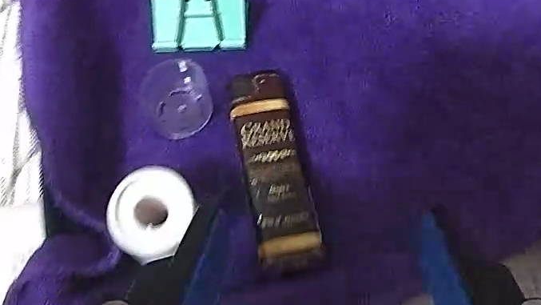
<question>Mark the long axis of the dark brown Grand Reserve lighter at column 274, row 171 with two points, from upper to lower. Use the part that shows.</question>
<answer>column 253, row 73 and column 297, row 269</answer>
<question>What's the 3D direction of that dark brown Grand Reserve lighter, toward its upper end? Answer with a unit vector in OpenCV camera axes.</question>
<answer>x=-0.19, y=-0.89, z=0.42</answer>
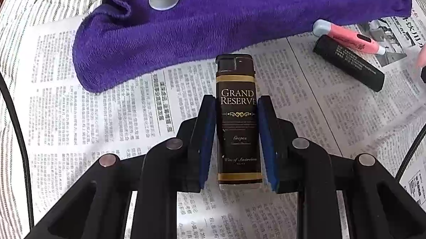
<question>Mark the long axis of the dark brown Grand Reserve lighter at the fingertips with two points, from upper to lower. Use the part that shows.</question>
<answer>column 235, row 53 and column 239, row 188</answer>
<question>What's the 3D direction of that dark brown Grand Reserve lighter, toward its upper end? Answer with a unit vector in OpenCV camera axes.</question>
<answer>x=0.01, y=-0.98, z=0.19</answer>
